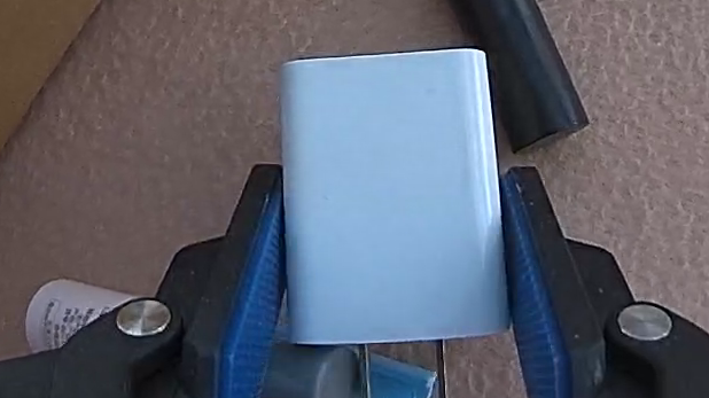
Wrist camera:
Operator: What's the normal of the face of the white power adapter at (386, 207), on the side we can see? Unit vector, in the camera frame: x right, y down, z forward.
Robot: x=-0.09, y=-0.05, z=-1.00
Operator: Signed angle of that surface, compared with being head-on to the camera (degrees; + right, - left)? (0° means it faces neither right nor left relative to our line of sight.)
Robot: -2
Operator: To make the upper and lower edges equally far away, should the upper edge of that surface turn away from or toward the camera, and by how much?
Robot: Turn it 2 deg toward the camera.
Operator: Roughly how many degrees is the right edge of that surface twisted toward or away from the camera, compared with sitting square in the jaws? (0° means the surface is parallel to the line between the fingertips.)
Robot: 2 deg toward.
